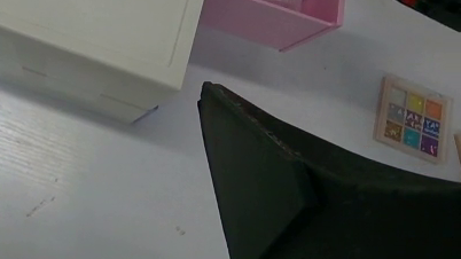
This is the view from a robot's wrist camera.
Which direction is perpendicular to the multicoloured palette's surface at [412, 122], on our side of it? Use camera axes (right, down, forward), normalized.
(0.38, -0.13, -0.91)
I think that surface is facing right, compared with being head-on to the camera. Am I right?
Yes
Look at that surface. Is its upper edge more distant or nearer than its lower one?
More distant
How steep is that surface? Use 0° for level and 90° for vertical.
0°
